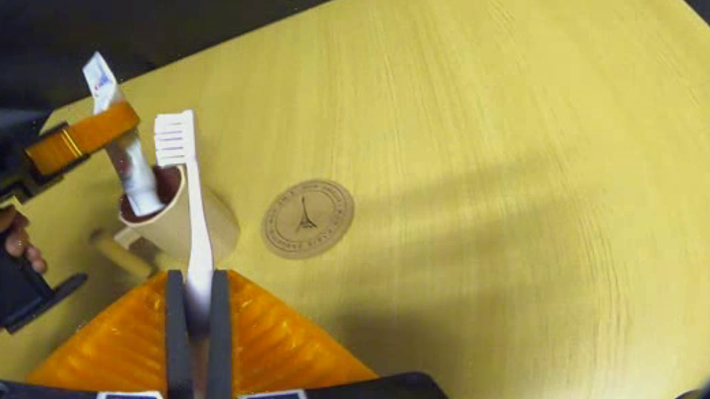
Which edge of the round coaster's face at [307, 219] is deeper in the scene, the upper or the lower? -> upper
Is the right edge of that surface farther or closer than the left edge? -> closer
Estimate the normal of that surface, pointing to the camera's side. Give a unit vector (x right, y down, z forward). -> (-0.35, -0.47, -0.81)
